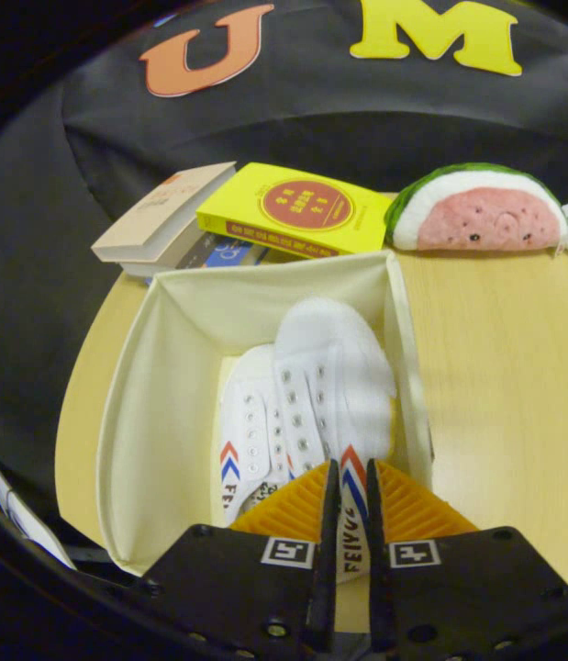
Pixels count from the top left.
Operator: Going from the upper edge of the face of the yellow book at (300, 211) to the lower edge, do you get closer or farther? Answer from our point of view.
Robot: Closer.
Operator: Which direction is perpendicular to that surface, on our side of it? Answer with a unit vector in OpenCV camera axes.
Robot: x=0.05, y=-0.43, z=-0.90
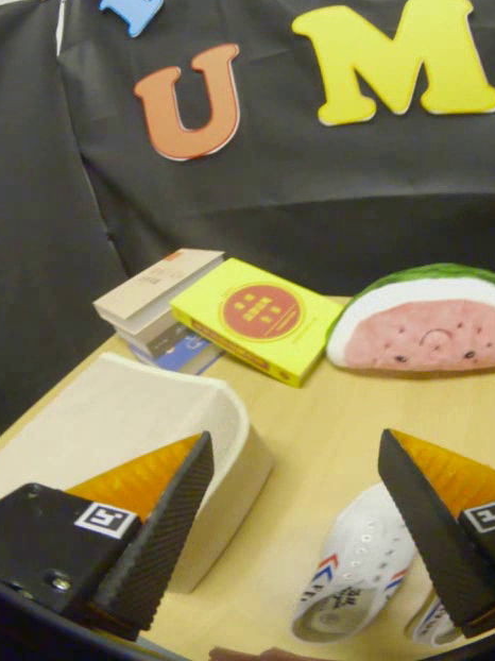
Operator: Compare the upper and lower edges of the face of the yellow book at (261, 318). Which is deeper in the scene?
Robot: Upper.
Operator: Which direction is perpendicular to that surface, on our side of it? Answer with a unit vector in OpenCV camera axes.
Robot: x=-0.06, y=-0.62, z=-0.78
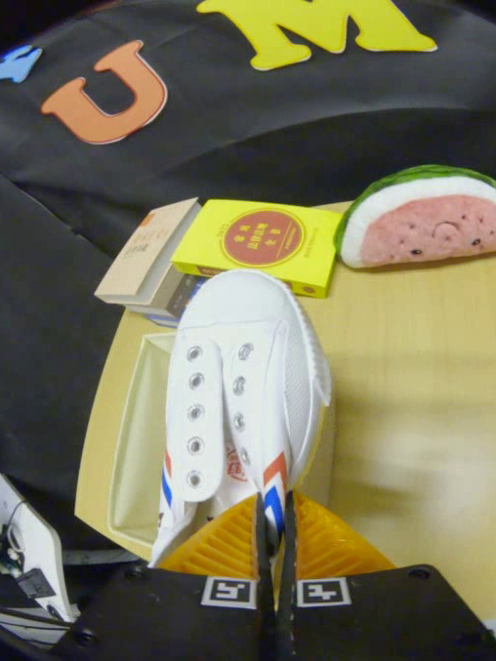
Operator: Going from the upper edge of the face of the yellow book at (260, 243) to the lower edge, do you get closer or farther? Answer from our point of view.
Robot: Closer.
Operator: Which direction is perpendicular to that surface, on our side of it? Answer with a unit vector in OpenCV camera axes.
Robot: x=-0.20, y=-0.38, z=-0.90
